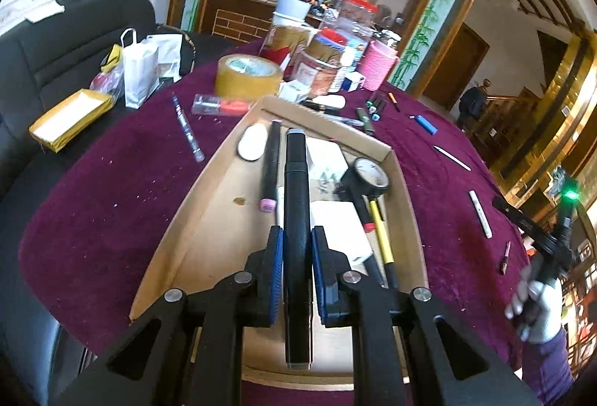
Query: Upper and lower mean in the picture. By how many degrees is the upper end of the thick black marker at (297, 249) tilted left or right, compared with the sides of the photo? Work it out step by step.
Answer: Ends: upper (296, 129); lower (299, 367)
Result: 1 degree left
